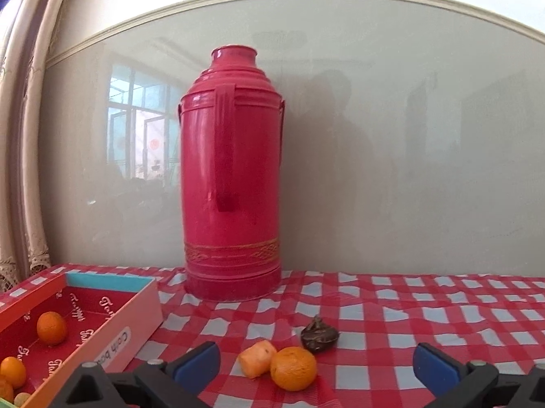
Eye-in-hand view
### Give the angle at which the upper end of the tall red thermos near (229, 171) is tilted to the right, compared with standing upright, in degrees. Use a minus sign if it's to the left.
1

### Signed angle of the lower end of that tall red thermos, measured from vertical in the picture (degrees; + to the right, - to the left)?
0

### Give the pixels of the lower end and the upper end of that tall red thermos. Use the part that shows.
(234, 300) and (235, 44)

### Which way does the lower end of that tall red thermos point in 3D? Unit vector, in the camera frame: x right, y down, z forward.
x=-0.01, y=0.99, z=0.16

